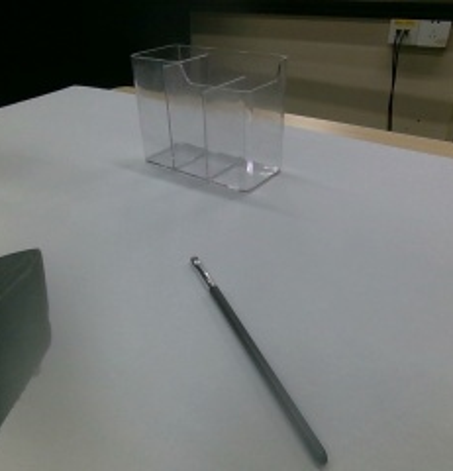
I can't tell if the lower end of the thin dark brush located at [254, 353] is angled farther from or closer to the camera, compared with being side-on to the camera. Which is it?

closer to the camera

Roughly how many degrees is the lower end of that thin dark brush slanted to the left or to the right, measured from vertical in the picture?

to the right by 32 degrees

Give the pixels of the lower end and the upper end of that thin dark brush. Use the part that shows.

[325, 465] and [193, 256]

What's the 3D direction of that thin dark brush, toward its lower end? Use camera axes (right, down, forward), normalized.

[0.41, 0.51, -0.76]

